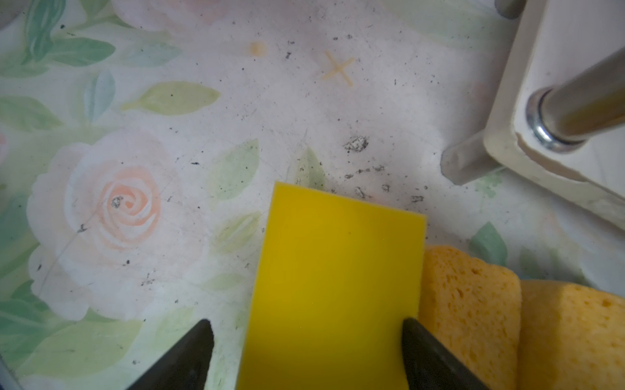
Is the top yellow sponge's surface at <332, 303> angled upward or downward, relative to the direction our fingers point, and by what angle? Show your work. Normal (right, down, forward): x=0.10, y=-0.21, z=-0.97
Fingers: x=-0.03, y=-0.41, z=0.91
Result: Up by 36 degrees.
